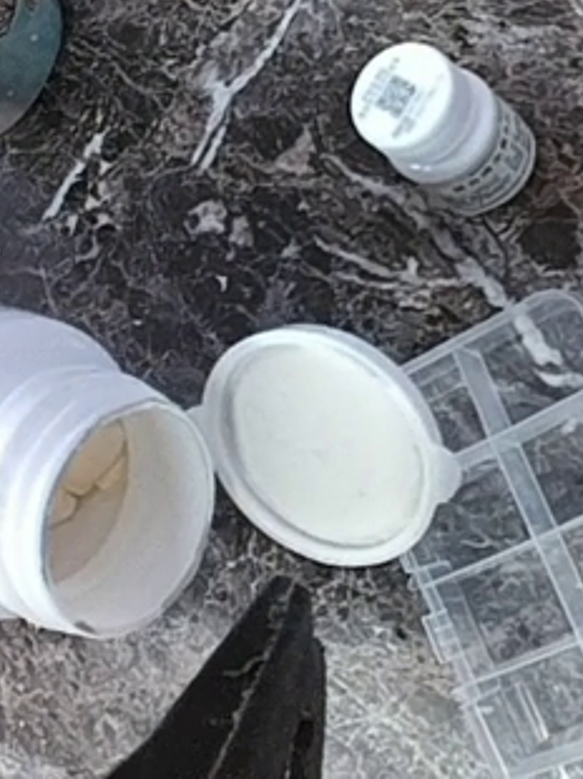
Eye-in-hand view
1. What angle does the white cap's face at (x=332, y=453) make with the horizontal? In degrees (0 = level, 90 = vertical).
25 degrees
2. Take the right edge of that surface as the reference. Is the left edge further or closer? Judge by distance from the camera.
further
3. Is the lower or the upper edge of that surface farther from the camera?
lower
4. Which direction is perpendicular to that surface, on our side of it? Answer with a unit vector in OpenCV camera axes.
x=-0.49, y=0.31, z=-0.82
